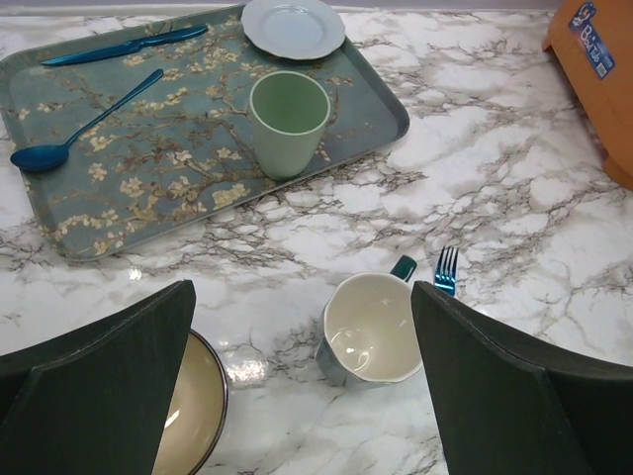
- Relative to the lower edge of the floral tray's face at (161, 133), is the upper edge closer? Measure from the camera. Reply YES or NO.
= NO
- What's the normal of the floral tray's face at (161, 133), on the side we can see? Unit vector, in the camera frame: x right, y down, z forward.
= x=0.13, y=-0.44, z=-0.89
